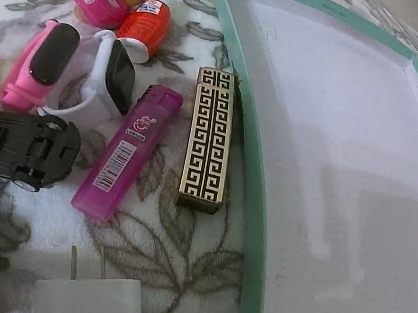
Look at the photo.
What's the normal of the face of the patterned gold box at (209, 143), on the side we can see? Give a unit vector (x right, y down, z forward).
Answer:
x=0.22, y=-0.45, z=-0.86
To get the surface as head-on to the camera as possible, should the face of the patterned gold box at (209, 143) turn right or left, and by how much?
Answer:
Turn it 14 deg left.
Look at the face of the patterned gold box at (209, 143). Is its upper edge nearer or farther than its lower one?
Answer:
Farther.
